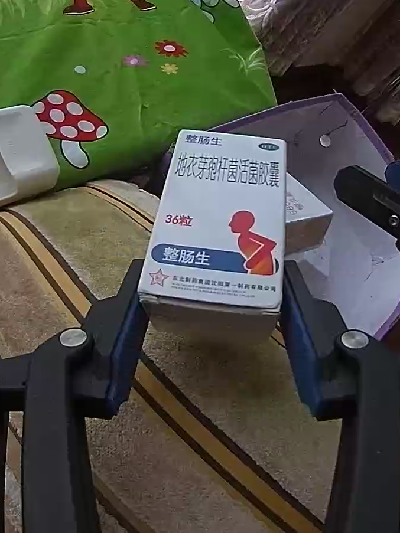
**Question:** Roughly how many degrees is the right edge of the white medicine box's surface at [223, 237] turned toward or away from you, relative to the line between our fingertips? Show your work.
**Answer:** Normal (right, down, forward): x=-0.01, y=-0.41, z=-0.91
Line between the fingertips: x=1.00, y=0.01, z=-0.02
Result: 0 deg.

